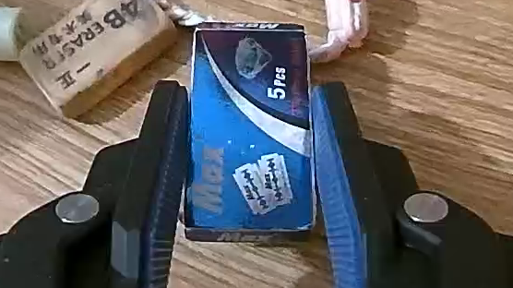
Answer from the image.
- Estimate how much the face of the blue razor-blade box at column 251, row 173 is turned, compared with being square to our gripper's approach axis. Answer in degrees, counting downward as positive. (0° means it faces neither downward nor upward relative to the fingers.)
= -45
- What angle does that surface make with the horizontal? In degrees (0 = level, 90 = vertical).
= 11°.
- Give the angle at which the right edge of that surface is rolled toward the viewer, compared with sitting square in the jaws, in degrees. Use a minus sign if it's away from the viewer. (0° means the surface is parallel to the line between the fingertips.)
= 4
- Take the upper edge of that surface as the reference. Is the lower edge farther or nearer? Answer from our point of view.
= Nearer.
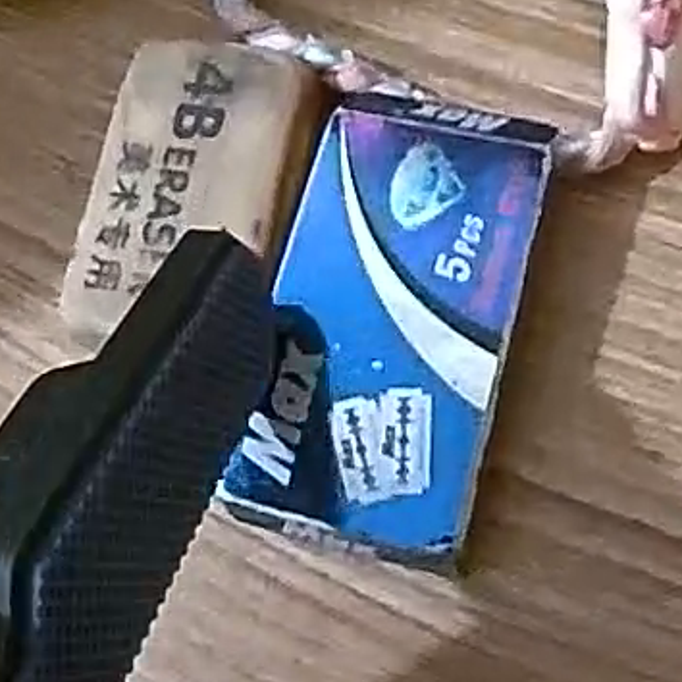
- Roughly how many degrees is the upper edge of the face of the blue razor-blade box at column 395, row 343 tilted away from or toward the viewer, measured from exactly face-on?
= Away by 16°.
